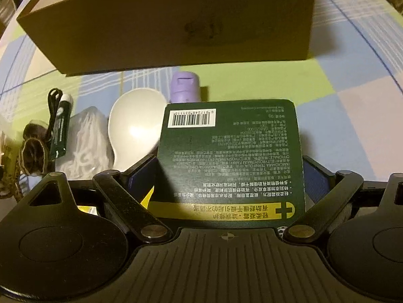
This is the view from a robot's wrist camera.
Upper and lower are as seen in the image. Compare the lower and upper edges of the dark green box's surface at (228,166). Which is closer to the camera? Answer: Lower
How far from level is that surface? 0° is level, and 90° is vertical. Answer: 2°
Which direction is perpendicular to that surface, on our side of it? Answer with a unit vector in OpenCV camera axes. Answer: x=-0.21, y=-0.37, z=-0.91
